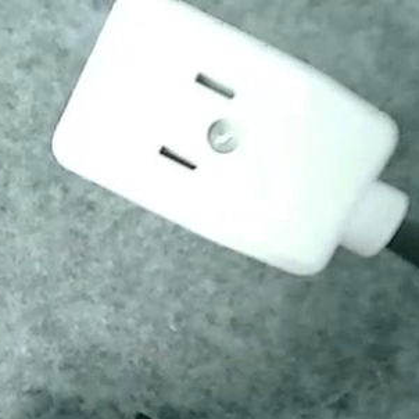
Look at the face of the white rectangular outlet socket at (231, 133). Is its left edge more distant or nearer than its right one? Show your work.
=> Normal (right, down, forward): x=0.15, y=-0.03, z=-0.99
Result: nearer
